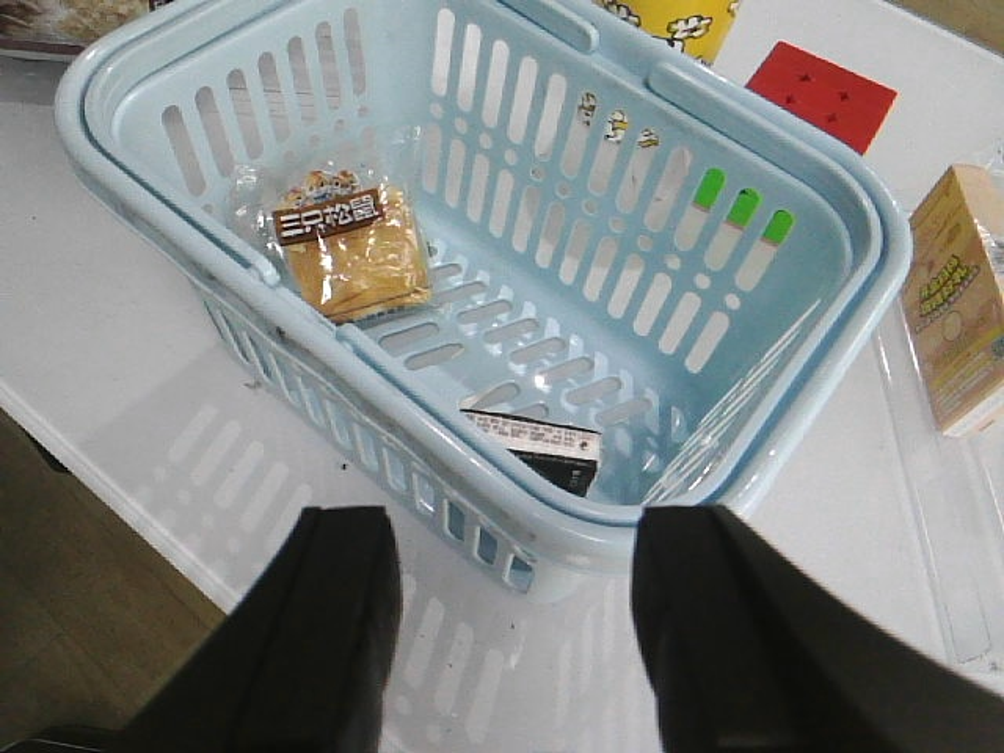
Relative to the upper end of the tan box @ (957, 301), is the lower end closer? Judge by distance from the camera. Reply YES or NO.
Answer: YES
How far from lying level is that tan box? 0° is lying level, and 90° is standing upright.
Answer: 19°
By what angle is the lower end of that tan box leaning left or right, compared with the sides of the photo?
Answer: right by 1°
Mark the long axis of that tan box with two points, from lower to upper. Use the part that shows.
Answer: (960, 435) and (954, 165)
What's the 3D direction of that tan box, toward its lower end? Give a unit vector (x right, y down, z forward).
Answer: (-0.11, 0.97, -0.21)
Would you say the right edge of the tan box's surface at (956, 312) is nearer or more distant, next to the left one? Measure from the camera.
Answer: nearer
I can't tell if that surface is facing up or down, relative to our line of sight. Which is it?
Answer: up
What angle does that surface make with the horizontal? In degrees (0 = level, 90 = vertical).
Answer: 89°
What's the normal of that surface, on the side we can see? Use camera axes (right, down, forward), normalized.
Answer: (-0.99, -0.11, -0.08)
